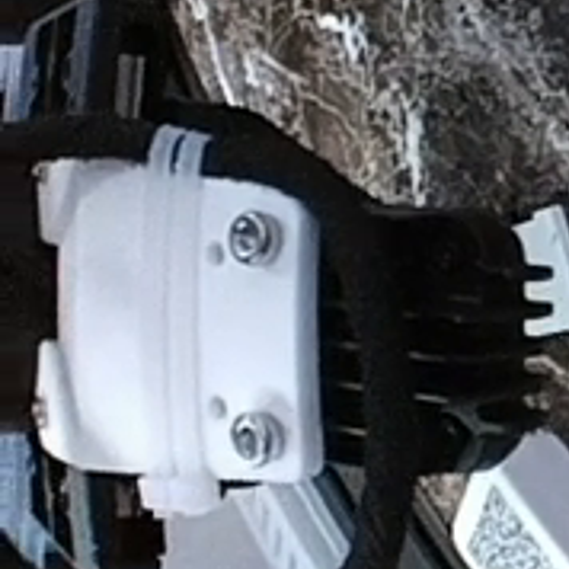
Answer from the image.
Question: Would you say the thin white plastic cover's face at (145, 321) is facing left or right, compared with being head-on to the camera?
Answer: left

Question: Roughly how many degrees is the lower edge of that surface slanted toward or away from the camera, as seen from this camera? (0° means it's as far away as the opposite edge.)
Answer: 8° away

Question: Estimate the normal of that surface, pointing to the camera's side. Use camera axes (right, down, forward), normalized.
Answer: [-0.38, 0.10, -0.92]

